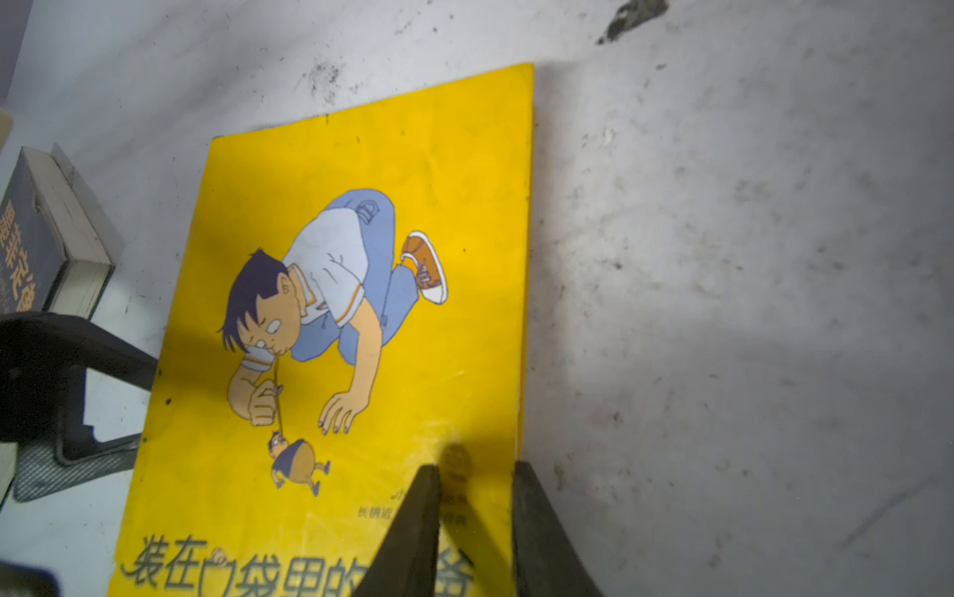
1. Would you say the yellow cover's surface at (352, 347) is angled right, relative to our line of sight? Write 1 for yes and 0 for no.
0
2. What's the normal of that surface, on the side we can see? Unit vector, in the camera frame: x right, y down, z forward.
[-0.30, -0.15, -0.94]
